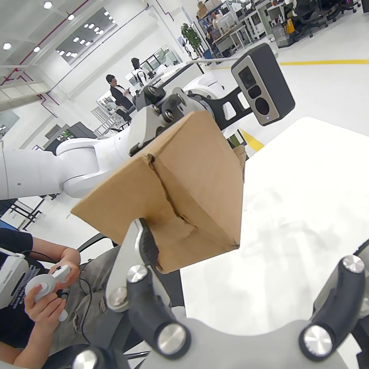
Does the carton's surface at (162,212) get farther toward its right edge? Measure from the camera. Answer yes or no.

No.

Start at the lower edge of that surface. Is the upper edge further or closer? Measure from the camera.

Closer.

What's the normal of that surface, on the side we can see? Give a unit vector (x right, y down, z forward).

x=-0.26, y=0.51, z=-0.82

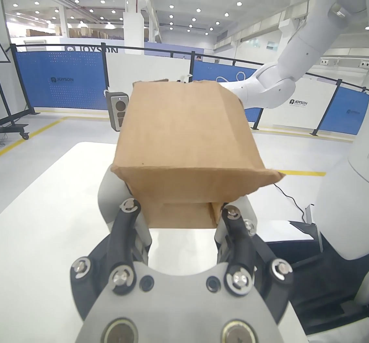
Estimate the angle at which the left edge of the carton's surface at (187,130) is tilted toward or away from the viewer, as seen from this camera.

5 degrees toward.

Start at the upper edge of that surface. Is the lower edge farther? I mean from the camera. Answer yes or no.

No.

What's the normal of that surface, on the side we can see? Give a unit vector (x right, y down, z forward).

x=0.05, y=-0.54, z=-0.84

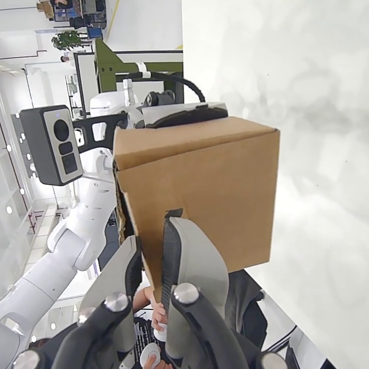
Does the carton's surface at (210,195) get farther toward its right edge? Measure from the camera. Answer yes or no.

Yes.

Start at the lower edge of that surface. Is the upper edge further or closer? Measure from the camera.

Closer.

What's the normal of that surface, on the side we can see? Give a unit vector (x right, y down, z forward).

x=0.24, y=0.26, z=-0.93

